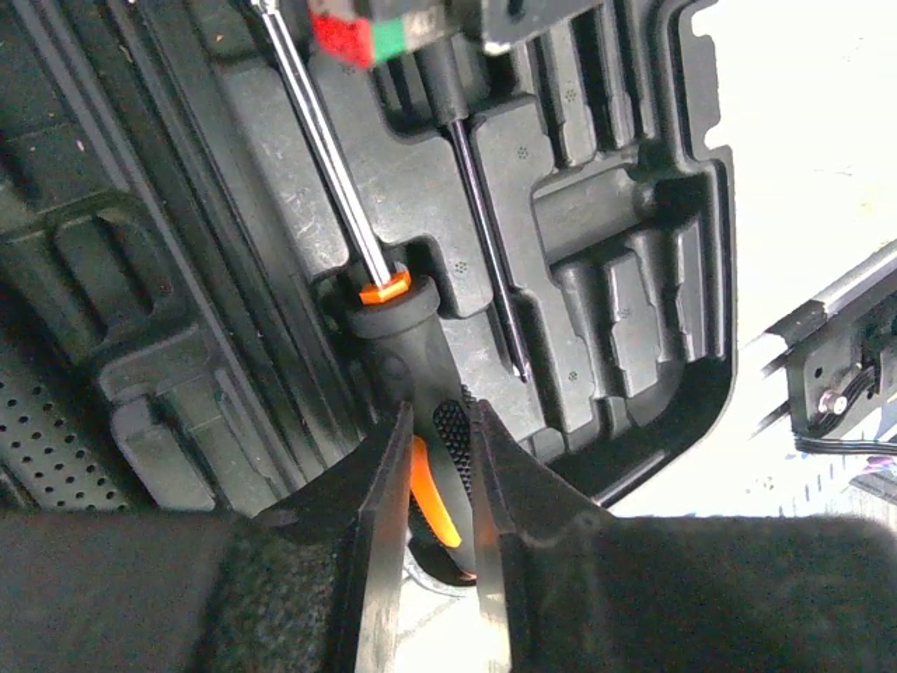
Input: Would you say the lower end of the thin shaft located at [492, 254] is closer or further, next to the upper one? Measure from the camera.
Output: further
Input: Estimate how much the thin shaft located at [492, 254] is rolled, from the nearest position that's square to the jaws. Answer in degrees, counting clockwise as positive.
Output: -17
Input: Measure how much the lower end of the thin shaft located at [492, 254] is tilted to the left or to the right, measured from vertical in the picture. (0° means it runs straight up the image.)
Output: 14° right
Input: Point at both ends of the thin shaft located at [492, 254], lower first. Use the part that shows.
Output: [524, 381] and [457, 120]
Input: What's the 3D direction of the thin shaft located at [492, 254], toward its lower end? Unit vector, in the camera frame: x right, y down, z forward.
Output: (0.27, 0.83, 0.48)
